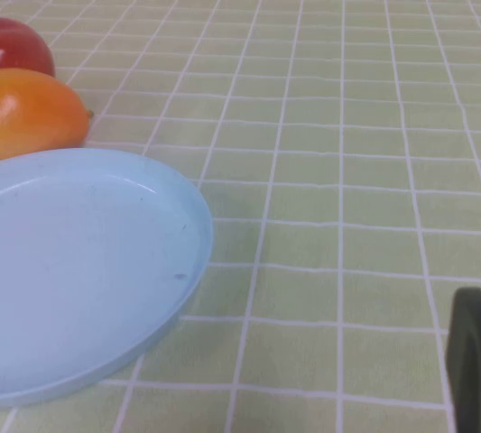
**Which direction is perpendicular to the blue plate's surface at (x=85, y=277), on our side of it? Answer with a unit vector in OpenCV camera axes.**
(-0.03, -0.74, -0.67)

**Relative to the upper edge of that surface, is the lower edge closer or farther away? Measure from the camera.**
Closer

